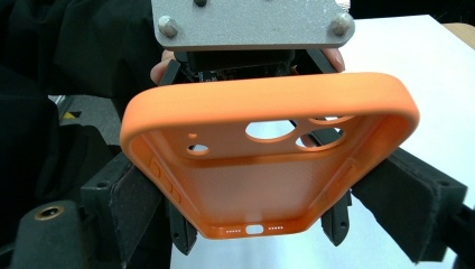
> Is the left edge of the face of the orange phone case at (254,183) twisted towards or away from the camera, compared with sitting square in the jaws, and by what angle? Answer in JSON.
{"direction": "towards", "degrees": 3}
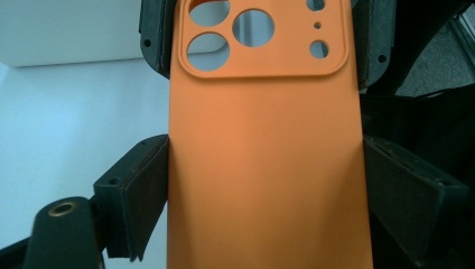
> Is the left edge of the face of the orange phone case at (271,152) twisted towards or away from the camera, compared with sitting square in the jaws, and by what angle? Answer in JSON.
{"direction": "away", "degrees": 1}
